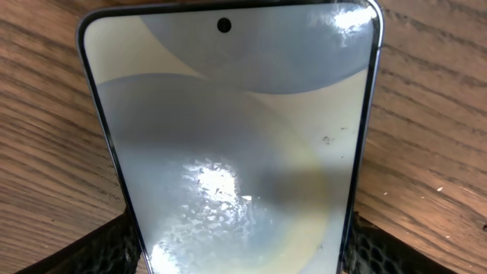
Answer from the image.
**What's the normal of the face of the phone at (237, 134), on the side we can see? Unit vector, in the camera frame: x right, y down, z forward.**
(-0.04, 0.39, -0.92)

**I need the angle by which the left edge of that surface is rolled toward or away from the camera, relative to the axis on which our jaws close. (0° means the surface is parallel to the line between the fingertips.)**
2° away.

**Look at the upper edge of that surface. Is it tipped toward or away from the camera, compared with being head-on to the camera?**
Toward.

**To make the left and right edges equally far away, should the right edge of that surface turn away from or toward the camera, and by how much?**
Turn it 4° away from the camera.

